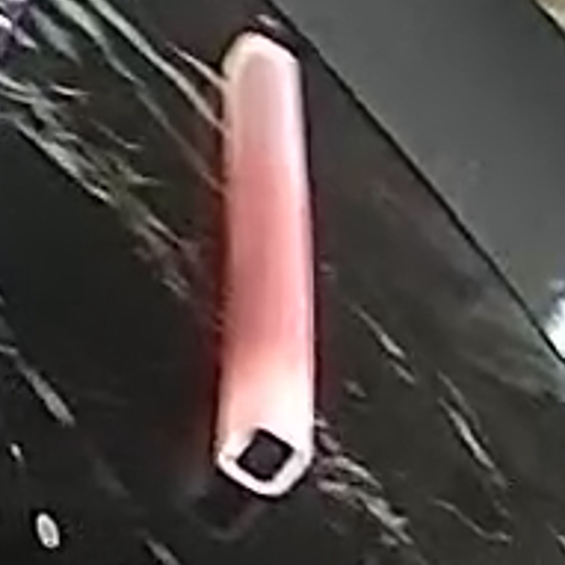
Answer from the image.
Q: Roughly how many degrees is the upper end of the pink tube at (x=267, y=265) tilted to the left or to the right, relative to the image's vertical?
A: 0 deg
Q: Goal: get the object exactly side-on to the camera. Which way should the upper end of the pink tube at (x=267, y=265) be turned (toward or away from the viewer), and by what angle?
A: Turn it 56 deg toward the viewer
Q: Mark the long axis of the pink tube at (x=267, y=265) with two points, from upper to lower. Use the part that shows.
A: (x=258, y=33) and (x=261, y=498)
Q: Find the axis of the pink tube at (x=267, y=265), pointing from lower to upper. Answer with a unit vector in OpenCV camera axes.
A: [0.00, -0.58, 0.81]
